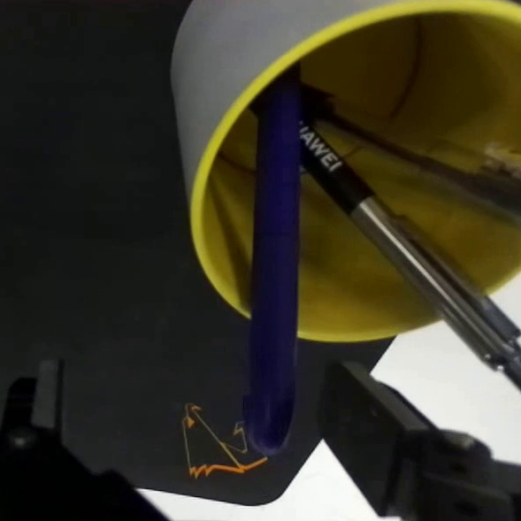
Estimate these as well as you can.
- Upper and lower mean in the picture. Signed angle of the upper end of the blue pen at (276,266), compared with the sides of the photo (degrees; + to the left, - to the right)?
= -2
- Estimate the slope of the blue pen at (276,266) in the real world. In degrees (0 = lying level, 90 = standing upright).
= 53°
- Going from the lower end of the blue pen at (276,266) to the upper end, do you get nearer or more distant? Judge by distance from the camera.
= more distant
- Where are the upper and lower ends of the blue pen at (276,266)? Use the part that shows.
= (284,69) and (269,454)
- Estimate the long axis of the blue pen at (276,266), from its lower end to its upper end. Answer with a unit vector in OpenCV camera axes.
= (0.03, -0.95, 0.30)
